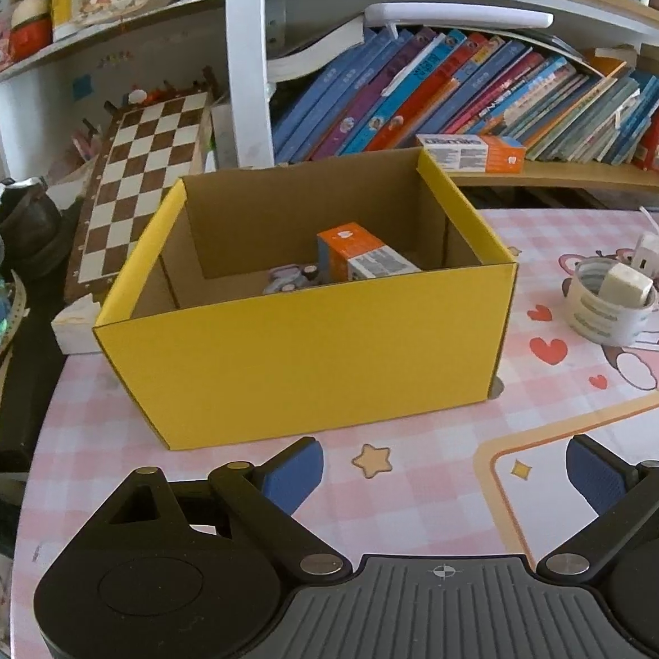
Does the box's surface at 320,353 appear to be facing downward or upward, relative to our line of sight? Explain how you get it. Normal (right, down, forward): (0.09, 0.66, -0.75)
Result: Down
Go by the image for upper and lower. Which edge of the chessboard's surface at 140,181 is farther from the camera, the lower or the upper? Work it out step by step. Normal (right, down, forward): (-0.07, -0.33, -0.94)
Result: Upper
